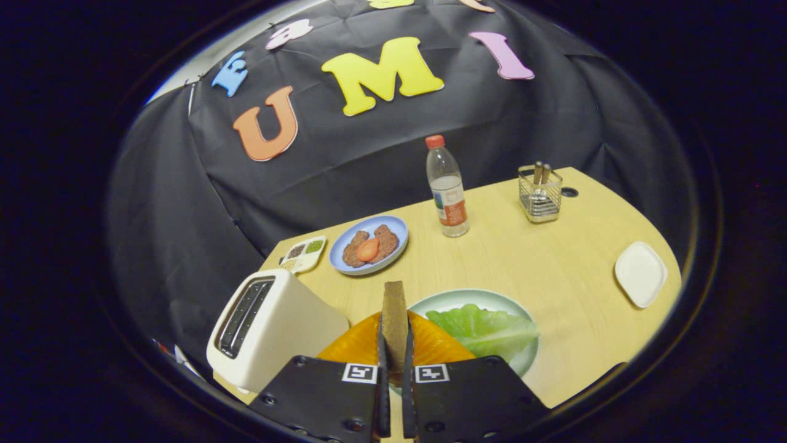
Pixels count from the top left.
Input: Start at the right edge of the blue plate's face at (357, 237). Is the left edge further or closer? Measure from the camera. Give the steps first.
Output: Normal (right, down, forward): [-0.36, -0.77, -0.52]
Result: Further
